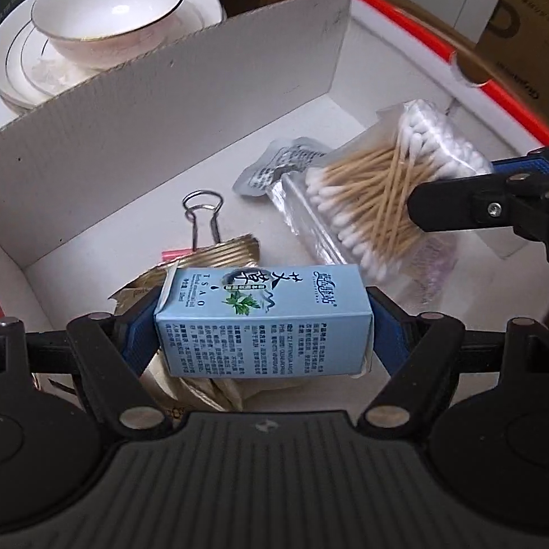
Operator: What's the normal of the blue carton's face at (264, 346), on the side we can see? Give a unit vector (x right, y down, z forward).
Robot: x=0.01, y=0.52, z=-0.85
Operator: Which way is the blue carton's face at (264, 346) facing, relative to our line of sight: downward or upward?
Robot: Downward.
